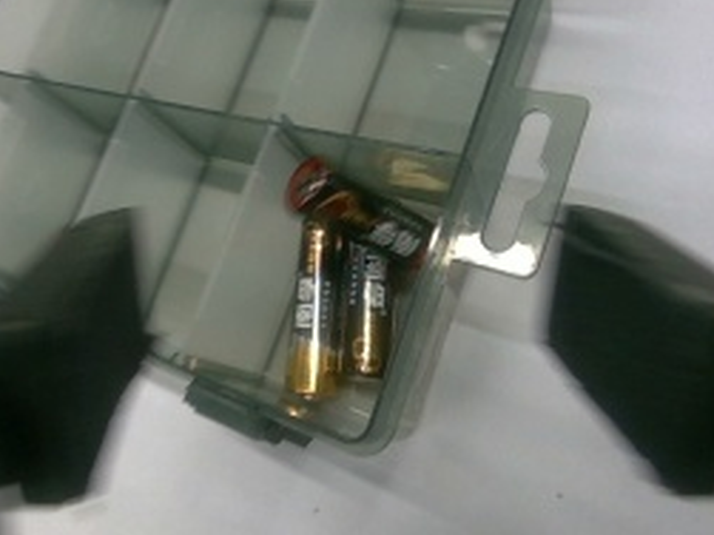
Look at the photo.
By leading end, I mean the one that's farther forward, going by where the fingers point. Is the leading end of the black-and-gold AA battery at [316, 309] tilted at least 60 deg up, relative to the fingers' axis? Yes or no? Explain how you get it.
Ends: upper [324, 221]; lower [309, 398]
Axis, lower to upper (right, down, forward): (0.06, -0.94, 0.34)
Fingers: (-0.09, -0.32, 0.94)
Result: no
